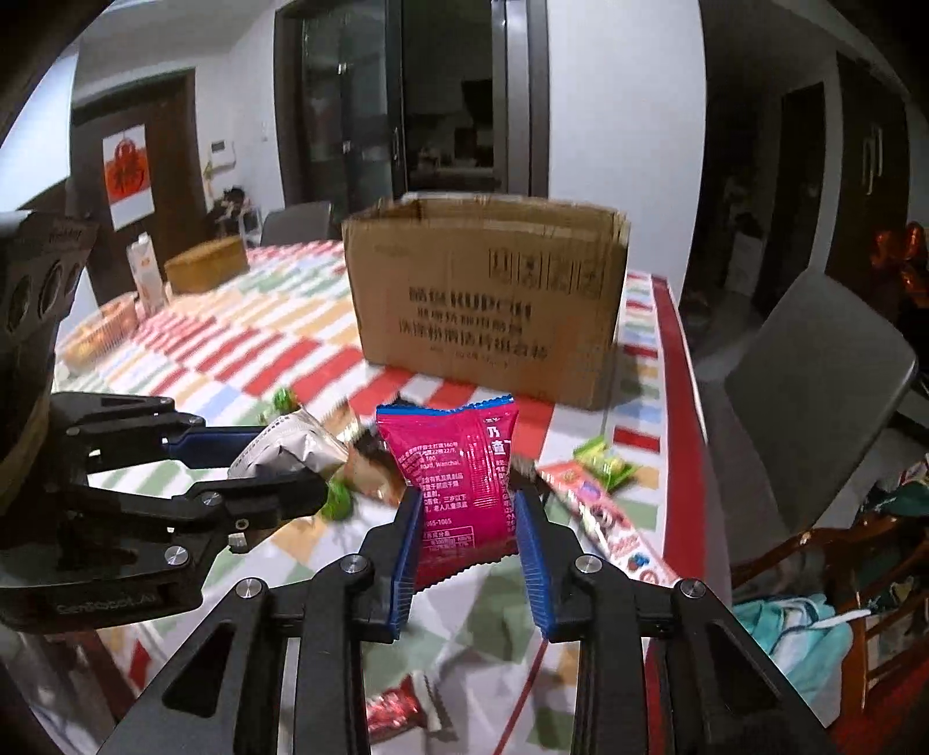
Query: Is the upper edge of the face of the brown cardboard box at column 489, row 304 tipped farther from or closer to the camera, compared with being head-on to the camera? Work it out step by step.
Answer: Normal (right, down, forward): (-0.38, 0.58, -0.72)
Result: Closer
